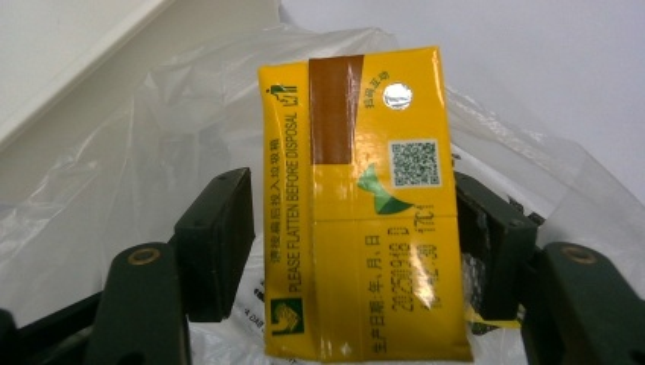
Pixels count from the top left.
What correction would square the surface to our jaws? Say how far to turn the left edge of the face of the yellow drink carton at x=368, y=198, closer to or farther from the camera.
Turn it closer to the camera by 4°.
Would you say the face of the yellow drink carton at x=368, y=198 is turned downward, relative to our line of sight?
Nope.
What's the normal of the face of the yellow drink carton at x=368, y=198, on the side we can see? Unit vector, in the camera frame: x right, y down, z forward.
x=-0.07, y=-0.19, z=-0.98
